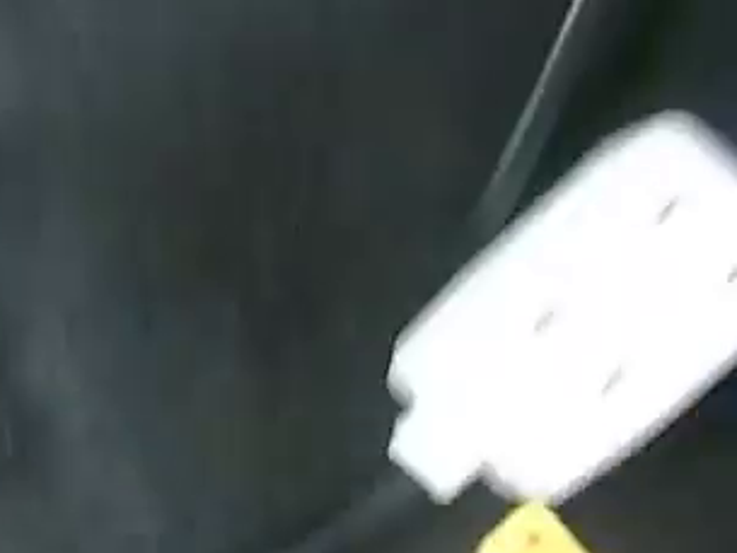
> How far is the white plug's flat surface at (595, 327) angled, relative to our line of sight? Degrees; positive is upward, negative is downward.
7
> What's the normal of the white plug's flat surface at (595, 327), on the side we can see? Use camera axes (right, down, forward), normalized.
x=0.02, y=-0.16, z=-0.99
